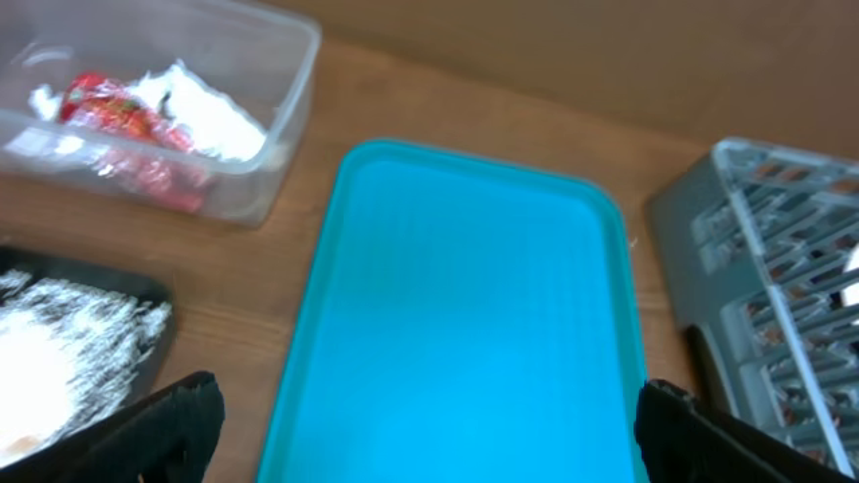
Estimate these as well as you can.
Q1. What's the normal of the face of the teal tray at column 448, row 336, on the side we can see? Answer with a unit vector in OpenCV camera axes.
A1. (0.20, -0.50, -0.84)

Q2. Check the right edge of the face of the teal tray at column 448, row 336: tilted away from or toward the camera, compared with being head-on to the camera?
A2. away from the camera

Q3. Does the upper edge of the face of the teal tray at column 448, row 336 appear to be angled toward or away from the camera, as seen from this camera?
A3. away from the camera

